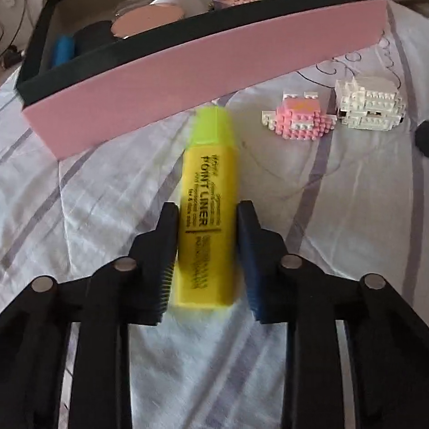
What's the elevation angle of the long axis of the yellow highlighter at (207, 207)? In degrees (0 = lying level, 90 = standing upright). 5 degrees.
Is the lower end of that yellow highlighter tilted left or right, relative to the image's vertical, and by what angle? 3 degrees left.
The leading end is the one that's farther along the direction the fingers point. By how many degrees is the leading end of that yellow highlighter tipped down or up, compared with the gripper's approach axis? 39 degrees up.
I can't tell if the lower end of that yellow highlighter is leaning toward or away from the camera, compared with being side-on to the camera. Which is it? Toward.
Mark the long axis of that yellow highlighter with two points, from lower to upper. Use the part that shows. (201, 308) and (212, 105)
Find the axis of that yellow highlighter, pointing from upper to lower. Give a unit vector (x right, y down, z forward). [-0.04, 0.94, -0.34]
